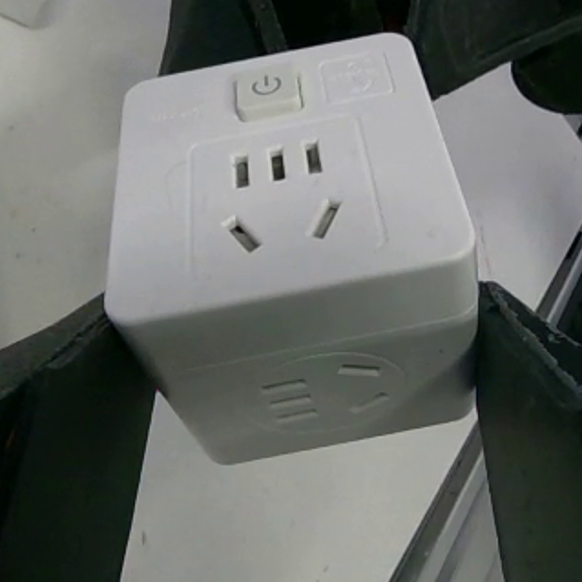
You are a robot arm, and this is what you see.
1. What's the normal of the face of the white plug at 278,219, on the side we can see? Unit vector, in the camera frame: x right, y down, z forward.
x=-0.19, y=-0.53, z=-0.82
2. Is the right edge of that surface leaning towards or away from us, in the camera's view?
Towards us
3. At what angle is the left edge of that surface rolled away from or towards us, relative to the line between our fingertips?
7° away from us
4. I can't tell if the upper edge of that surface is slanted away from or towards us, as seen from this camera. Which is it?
Away from us
